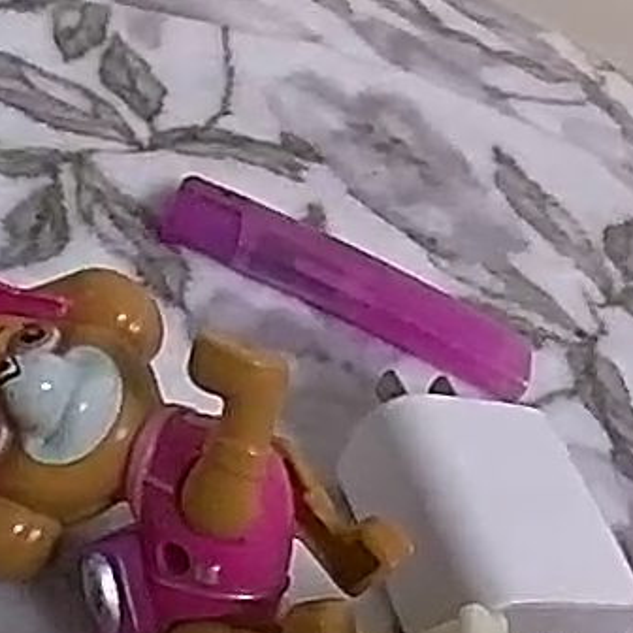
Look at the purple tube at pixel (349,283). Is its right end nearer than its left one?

No.

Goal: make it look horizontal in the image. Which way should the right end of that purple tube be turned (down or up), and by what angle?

Turn it up by 26°.

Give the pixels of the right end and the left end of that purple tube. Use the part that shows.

(528,380) and (163,202)

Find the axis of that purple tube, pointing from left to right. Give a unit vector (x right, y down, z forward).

[0.90, 0.41, 0.15]

